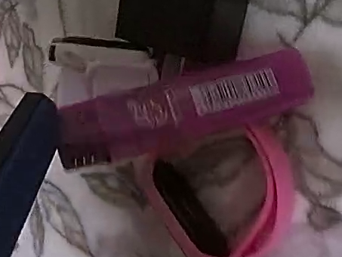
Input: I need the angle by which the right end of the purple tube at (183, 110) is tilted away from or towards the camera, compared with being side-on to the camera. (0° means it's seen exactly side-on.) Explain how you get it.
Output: Ends: right (309, 71); left (55, 143)
Axis, left to right (right, down, forward): x=0.94, y=-0.28, z=0.21
Result: away by 16°
